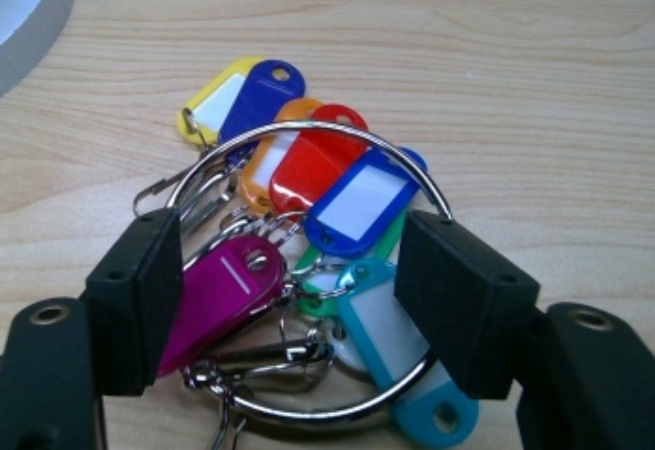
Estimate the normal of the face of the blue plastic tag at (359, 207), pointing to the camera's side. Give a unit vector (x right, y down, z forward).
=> x=0.17, y=-0.37, z=-0.91
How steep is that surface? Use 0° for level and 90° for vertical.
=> 6°
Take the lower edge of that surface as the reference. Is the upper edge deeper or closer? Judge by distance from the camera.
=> Deeper
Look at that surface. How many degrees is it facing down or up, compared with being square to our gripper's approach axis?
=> 39° up
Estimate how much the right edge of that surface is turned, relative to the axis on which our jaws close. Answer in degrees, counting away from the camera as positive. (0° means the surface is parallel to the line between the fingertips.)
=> 0
